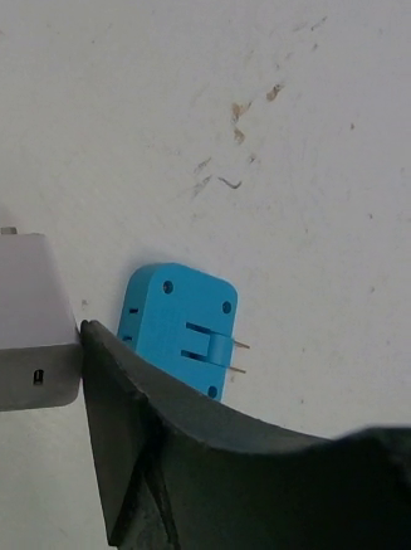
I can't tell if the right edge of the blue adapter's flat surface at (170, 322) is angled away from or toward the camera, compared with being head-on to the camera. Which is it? away
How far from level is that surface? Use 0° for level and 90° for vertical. 1°
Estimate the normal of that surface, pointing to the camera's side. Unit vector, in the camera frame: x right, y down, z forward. [0.68, -0.05, -0.73]
